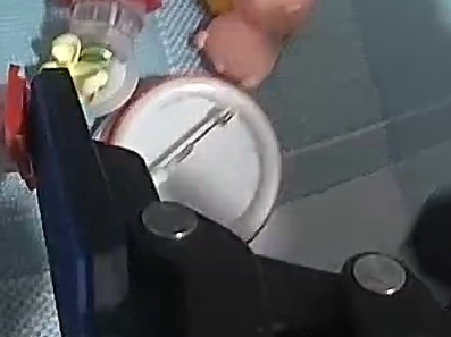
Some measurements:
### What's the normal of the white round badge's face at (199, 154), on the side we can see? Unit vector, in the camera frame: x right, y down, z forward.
[0.48, -0.11, -0.87]

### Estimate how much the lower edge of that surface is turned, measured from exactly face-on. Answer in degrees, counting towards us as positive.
8

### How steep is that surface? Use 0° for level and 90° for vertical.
9 degrees

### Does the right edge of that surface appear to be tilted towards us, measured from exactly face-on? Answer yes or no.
no

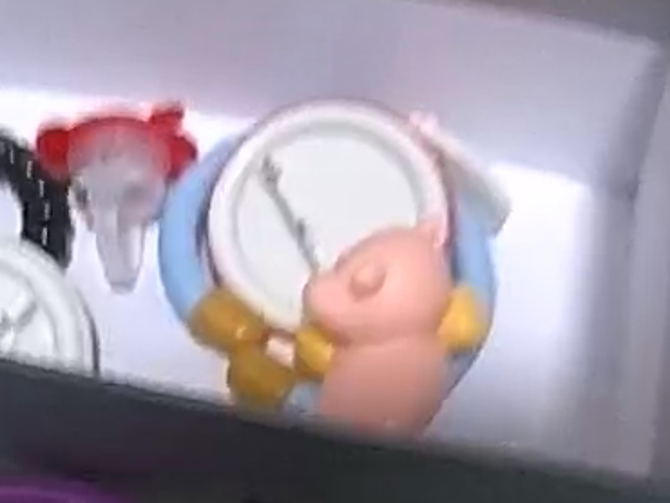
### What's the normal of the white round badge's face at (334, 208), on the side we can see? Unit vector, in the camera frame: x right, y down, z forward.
[-0.17, -0.32, -0.93]

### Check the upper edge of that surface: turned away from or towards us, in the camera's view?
away from us

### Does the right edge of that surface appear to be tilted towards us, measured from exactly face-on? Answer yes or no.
yes

